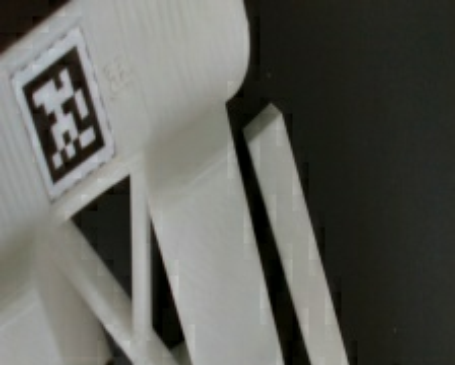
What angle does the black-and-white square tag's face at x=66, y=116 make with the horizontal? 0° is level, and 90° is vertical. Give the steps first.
Normal (right, down, forward): [0.06, 0.19, -0.98]
Up: [0.06, 0.24, -0.97]
Result: 3°
